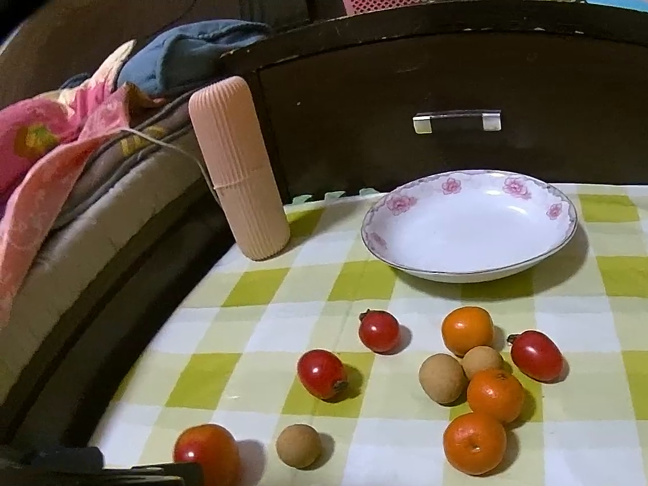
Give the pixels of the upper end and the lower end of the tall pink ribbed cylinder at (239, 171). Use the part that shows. (214, 83) and (270, 258)
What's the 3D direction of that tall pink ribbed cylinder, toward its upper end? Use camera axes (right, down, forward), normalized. [-0.25, -0.84, -0.48]
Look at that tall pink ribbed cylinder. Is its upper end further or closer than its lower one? Closer.
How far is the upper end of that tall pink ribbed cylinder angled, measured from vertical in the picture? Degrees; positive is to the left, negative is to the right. 18
